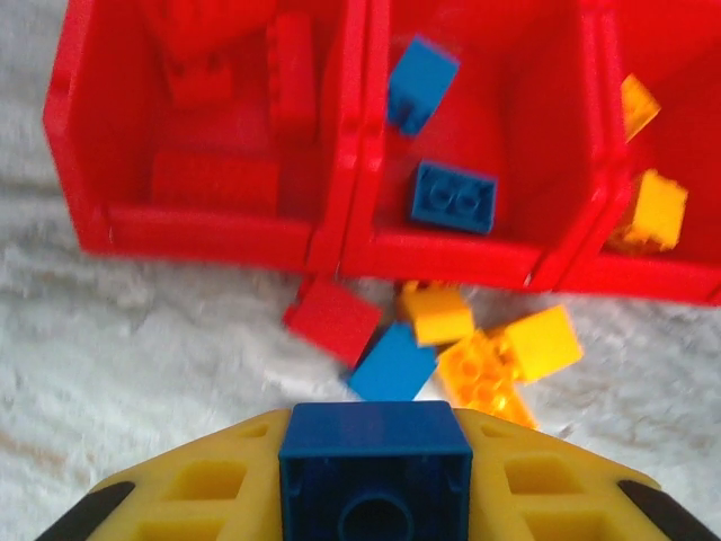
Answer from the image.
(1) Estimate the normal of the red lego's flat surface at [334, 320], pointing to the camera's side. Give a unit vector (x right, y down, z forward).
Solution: x=0.18, y=-0.17, z=-0.97
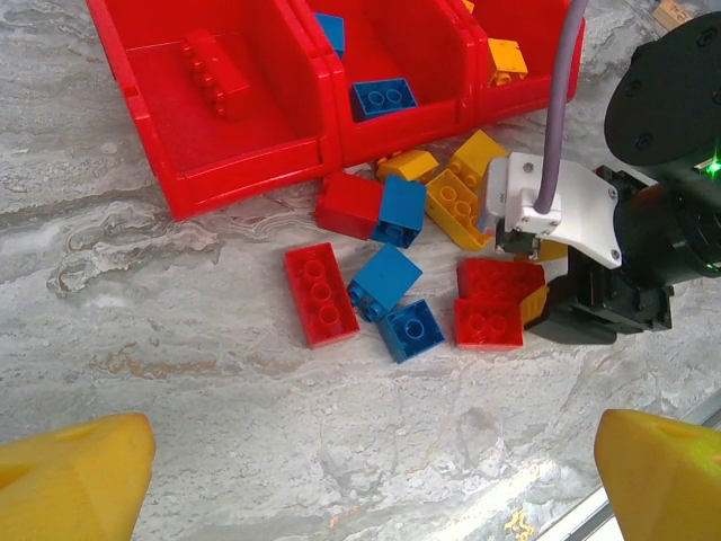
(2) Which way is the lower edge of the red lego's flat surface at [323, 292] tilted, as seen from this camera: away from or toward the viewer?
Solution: Toward
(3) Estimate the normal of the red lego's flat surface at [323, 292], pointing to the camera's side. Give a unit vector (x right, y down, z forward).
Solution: x=0.14, y=-0.38, z=-0.91
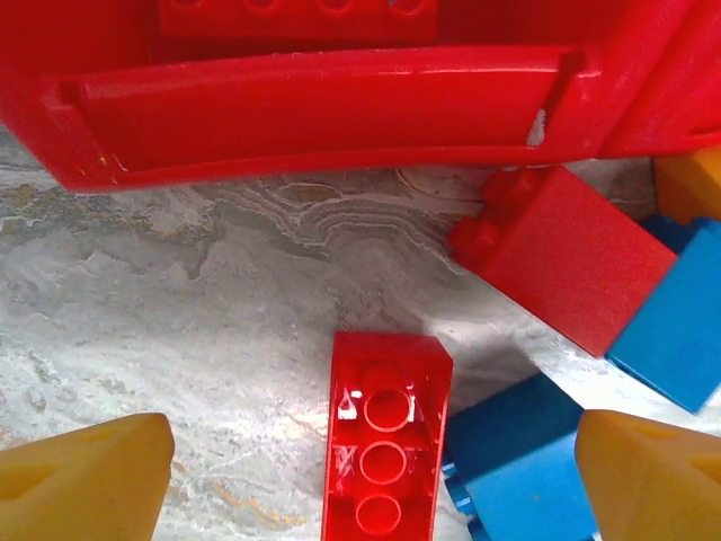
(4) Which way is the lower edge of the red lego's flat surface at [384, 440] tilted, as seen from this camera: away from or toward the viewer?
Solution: Away
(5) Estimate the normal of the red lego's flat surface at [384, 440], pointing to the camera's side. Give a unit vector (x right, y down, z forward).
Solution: x=0.02, y=0.20, z=-0.98
